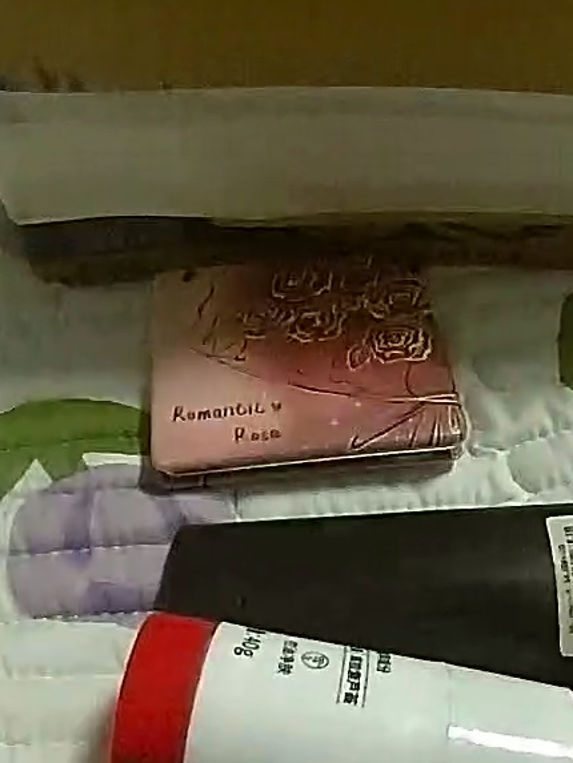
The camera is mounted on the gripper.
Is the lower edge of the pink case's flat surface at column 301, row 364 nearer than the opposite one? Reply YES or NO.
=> YES
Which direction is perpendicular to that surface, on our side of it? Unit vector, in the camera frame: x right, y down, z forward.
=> [-0.01, -0.65, -0.76]
